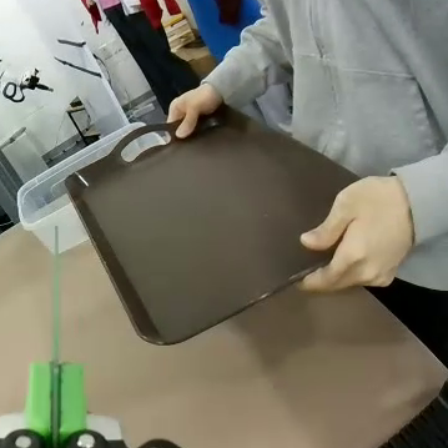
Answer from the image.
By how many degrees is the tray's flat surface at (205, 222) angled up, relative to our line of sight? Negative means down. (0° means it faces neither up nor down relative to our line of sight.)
52
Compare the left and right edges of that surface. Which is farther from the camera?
The left edge
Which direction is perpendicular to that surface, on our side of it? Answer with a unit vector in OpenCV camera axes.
x=-0.24, y=-0.76, z=-0.60
